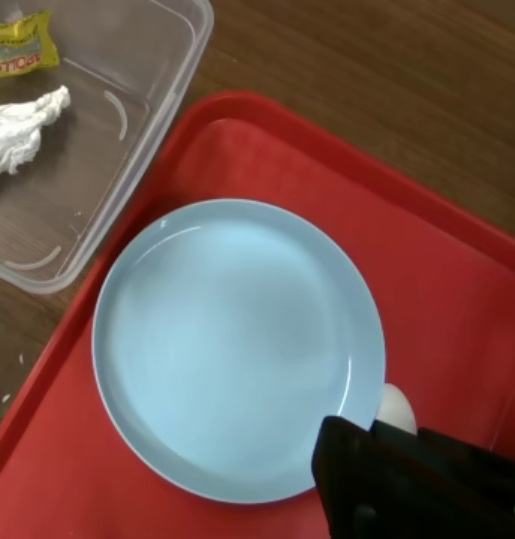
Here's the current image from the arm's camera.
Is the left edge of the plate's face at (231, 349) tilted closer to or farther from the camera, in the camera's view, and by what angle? closer to the camera by 21 deg
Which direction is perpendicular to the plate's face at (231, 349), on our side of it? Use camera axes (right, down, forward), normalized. (0.39, -0.20, -0.90)
